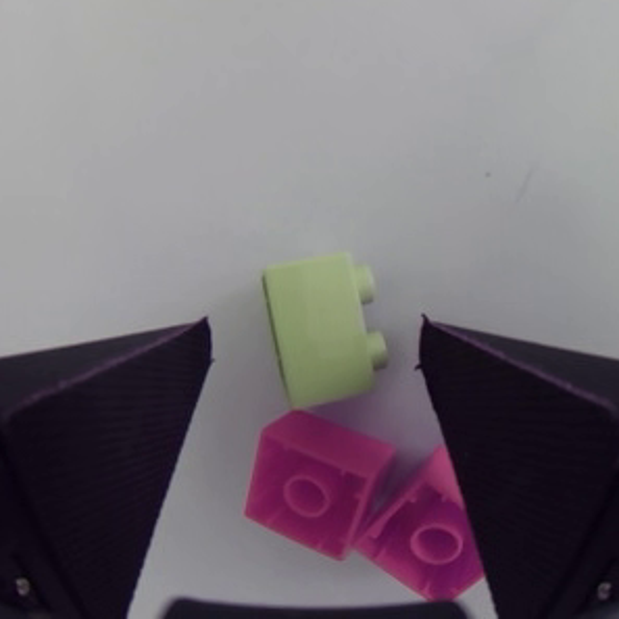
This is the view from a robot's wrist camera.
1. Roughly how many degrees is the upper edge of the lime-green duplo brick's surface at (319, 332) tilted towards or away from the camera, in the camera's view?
towards the camera by 7°
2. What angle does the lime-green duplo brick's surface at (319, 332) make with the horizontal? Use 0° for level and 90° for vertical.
26°
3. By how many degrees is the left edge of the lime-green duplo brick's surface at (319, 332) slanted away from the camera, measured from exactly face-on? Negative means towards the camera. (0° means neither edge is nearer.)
-1
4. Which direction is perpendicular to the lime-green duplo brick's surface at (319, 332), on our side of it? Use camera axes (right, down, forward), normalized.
(0.00, 0.08, -1.00)
